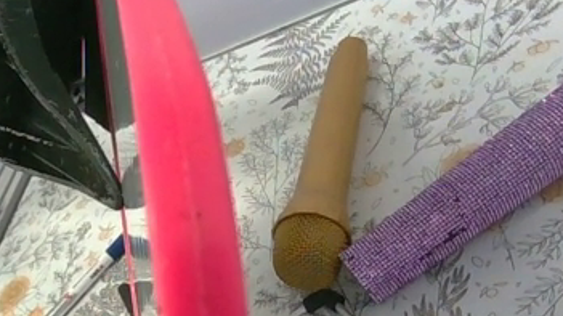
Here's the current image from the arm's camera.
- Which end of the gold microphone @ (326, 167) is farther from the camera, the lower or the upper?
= the upper end
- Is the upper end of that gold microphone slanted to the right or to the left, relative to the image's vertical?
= to the right
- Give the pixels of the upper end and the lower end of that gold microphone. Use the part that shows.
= (355, 37) and (299, 289)
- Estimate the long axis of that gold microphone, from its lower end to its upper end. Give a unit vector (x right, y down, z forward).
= x=0.18, y=-0.63, z=0.75
